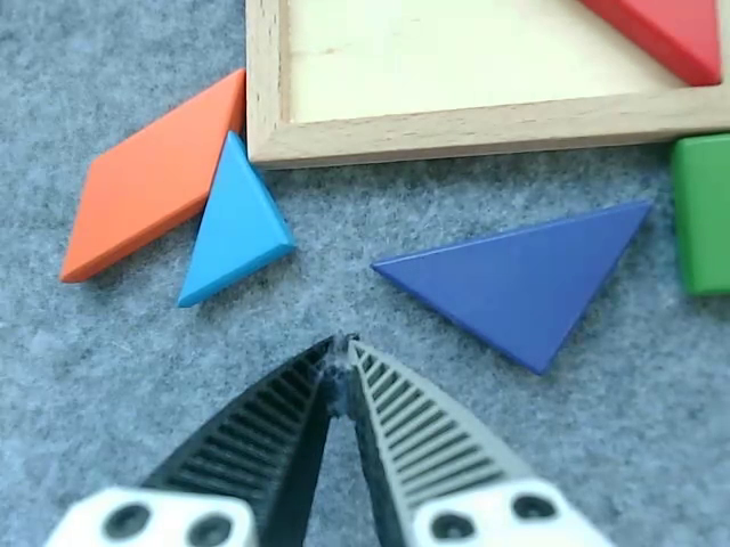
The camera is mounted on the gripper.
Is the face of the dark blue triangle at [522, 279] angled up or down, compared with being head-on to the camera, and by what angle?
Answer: 3° up
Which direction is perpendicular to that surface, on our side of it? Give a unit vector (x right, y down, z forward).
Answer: (-0.17, -0.07, -0.98)
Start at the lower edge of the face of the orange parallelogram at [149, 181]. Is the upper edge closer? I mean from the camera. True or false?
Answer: False
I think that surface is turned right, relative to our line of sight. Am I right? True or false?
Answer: False
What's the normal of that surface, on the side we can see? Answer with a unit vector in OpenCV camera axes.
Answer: (-0.18, -0.07, -0.98)
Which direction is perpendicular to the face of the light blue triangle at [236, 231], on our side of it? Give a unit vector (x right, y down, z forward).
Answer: (-0.17, -0.06, -0.98)
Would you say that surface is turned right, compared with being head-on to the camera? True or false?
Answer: False
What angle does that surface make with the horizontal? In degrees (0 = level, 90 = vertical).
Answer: 1°
